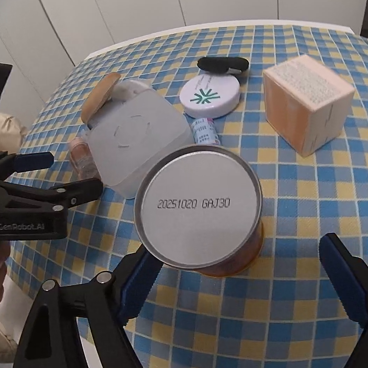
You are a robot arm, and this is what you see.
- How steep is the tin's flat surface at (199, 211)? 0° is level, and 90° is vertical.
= 2°
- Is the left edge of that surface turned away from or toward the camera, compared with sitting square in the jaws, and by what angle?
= 4° away
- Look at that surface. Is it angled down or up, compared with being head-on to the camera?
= Up
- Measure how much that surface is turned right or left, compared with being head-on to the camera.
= 15° left
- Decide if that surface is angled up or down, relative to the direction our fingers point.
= Up
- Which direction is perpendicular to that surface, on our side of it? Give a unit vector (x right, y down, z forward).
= (-0.29, -0.43, -0.85)
